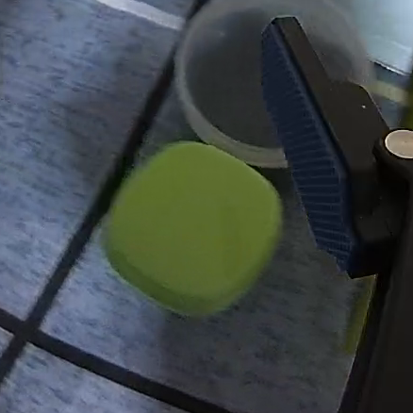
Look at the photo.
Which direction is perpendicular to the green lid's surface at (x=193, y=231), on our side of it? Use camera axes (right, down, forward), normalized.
(0.05, -0.24, -0.97)

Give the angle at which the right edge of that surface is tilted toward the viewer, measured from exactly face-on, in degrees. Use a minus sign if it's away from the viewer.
-2

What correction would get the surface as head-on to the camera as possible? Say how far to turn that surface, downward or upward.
Turn it down by 12 degrees

